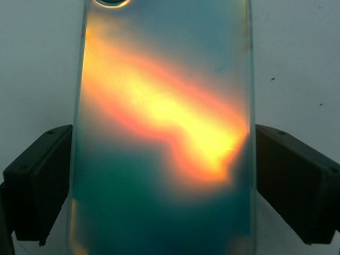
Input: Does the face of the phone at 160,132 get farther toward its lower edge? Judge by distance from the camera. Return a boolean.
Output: False
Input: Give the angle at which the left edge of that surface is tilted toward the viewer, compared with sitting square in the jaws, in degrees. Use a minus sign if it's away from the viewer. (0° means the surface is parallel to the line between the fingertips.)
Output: -3
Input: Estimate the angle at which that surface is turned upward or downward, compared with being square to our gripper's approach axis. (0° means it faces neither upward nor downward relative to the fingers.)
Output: Up by 27 deg.
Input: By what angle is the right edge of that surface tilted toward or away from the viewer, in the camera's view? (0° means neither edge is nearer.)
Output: Away by 3 deg.
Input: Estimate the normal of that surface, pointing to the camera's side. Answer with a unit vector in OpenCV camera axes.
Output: [0.09, -0.17, -0.98]
